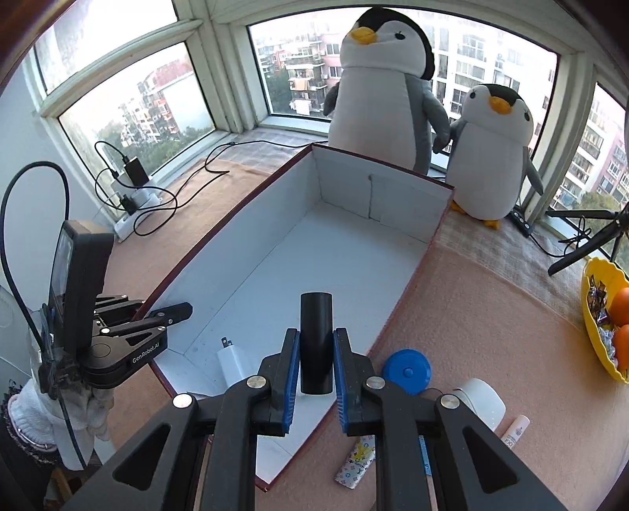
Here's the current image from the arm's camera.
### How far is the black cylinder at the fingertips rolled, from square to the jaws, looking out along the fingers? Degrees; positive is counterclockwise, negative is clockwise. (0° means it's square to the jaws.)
2

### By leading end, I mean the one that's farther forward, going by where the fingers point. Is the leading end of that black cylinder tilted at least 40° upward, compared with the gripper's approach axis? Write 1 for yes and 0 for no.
1

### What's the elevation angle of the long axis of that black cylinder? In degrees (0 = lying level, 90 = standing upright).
21°.

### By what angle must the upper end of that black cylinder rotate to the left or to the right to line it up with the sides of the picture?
Turn it right by 2°.

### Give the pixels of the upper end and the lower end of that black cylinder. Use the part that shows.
(314, 292) and (317, 394)

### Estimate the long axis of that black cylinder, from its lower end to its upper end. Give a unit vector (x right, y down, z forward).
x=-0.03, y=-0.96, z=0.27

